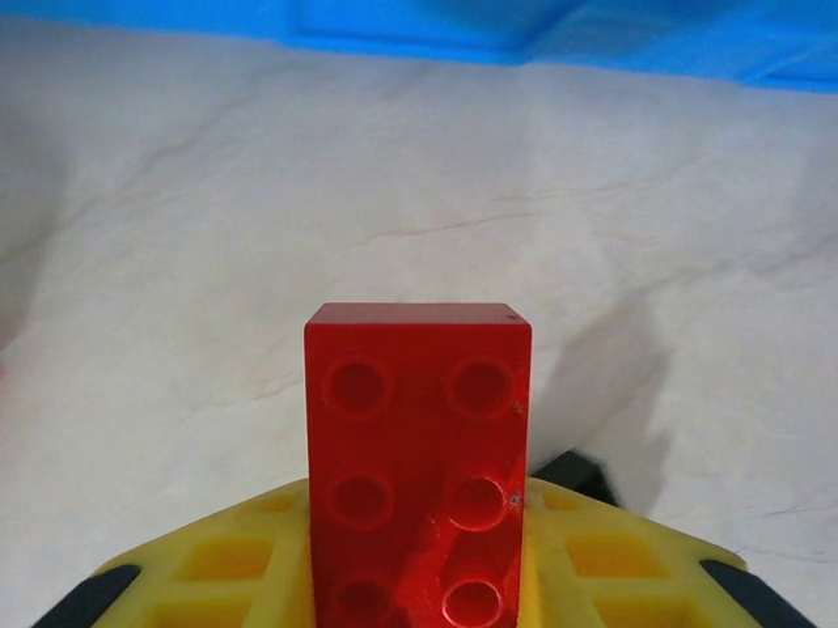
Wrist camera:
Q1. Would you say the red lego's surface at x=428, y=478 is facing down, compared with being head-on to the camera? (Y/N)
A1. Y

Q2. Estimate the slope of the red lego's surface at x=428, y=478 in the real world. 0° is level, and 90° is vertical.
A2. 15°

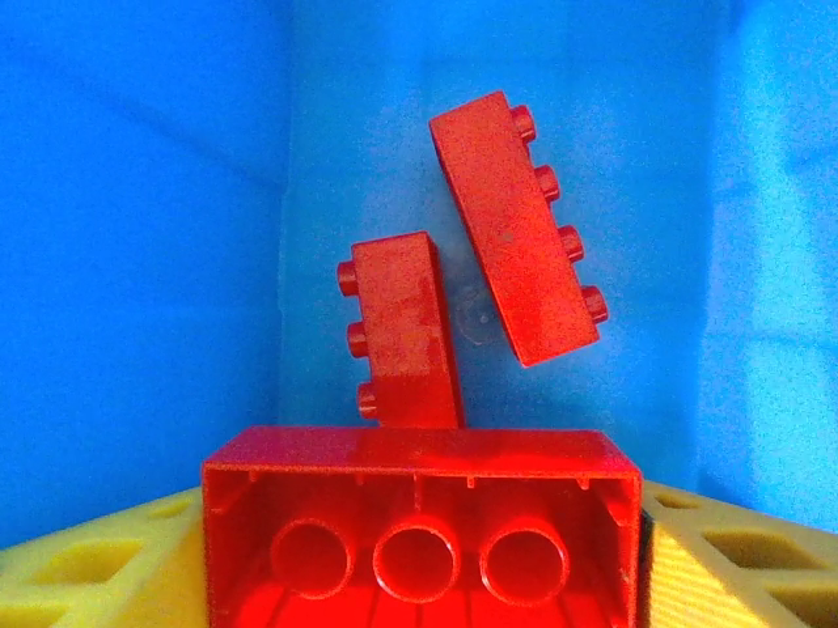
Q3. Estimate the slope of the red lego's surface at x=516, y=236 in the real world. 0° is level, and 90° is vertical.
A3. 1°

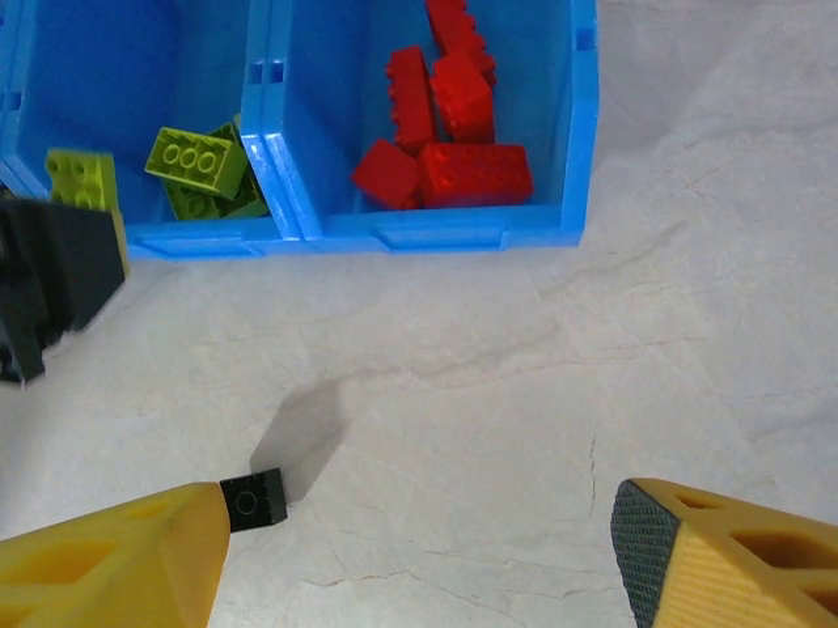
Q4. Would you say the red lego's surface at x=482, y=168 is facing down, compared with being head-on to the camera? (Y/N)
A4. N

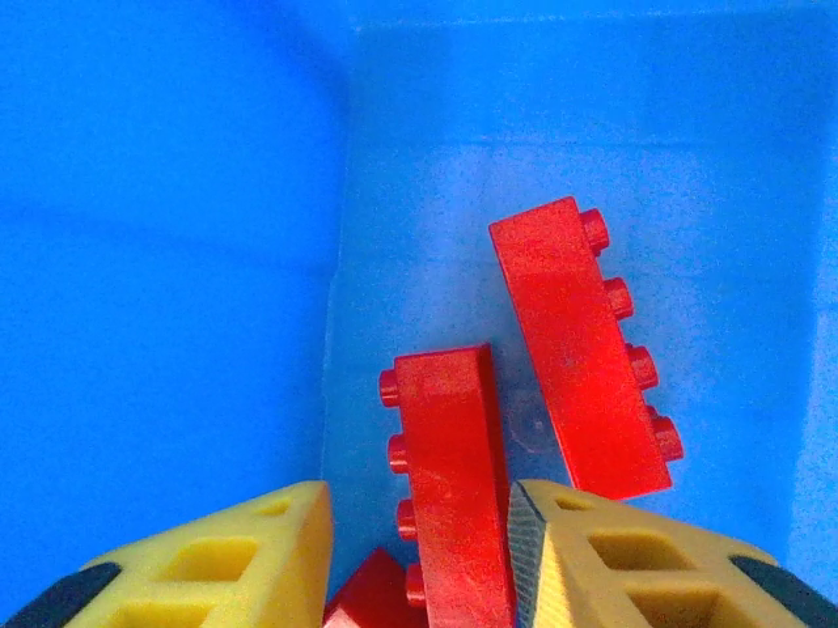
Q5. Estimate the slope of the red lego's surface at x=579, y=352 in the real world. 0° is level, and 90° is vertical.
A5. 2°

